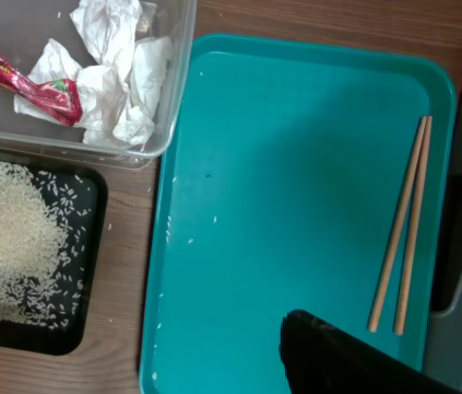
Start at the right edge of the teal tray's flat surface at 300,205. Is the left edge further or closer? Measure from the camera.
closer
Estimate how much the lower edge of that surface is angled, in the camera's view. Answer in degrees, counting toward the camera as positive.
-2
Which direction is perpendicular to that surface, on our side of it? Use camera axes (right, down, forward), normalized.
[0.33, 0.01, -0.94]
